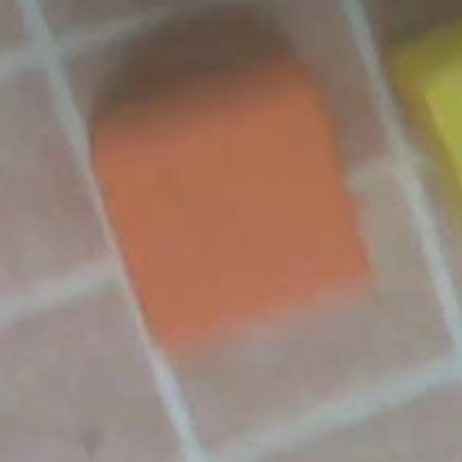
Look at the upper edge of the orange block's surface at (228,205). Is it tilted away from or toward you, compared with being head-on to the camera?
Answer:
Toward
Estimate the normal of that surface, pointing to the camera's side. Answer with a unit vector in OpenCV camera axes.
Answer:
(0.08, 0.25, -0.97)
